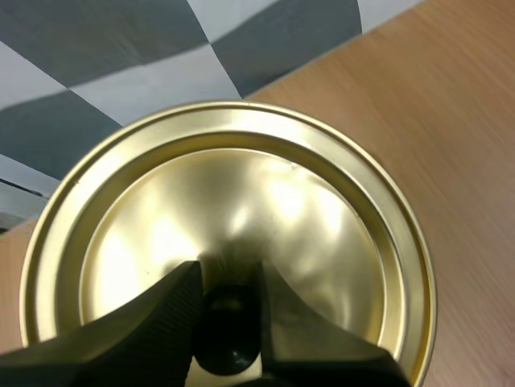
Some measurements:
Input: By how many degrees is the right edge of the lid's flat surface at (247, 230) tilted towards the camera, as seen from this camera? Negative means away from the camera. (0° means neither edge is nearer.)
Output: 2
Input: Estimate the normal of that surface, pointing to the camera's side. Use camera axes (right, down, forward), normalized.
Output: x=0.00, y=-0.09, z=-1.00
